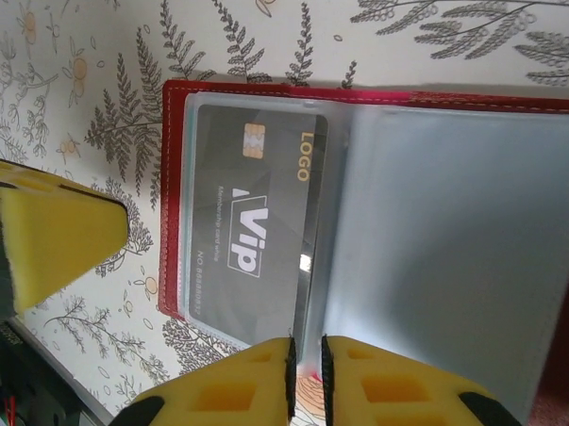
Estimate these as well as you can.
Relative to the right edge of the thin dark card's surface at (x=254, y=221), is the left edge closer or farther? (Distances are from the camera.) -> Farther
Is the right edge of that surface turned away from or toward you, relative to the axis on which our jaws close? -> Toward
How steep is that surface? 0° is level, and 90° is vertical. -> 1°
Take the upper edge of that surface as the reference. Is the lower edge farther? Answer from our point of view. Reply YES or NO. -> YES
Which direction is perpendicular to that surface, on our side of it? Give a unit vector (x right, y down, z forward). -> [-0.57, 0.12, -0.81]
